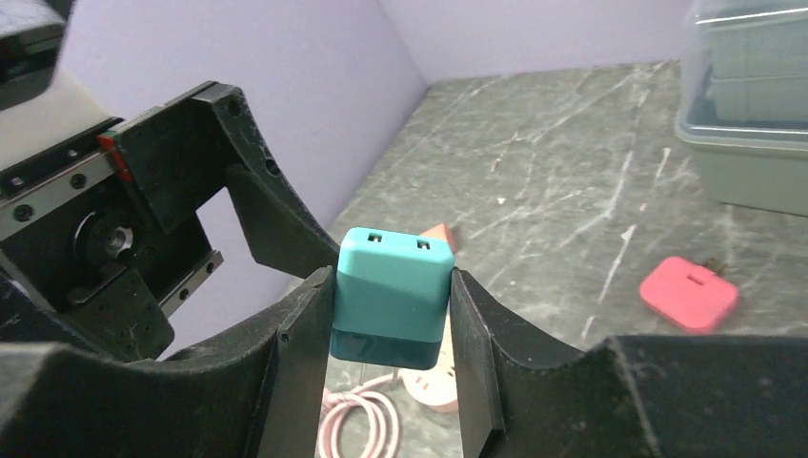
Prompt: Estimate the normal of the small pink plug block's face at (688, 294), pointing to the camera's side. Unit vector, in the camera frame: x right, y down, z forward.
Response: x=-0.54, y=-0.55, z=-0.64

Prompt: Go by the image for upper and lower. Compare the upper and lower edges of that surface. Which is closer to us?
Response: lower

